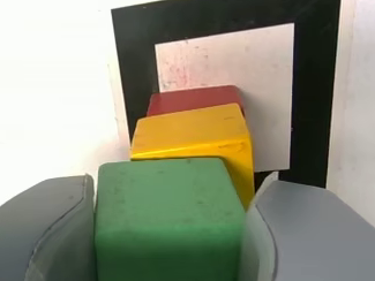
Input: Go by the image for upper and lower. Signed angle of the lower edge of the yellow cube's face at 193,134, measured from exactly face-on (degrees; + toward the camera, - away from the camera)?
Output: 69
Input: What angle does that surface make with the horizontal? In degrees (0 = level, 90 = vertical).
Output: 89°
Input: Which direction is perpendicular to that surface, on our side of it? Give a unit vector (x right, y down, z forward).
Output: x=-0.05, y=-0.93, z=-0.36
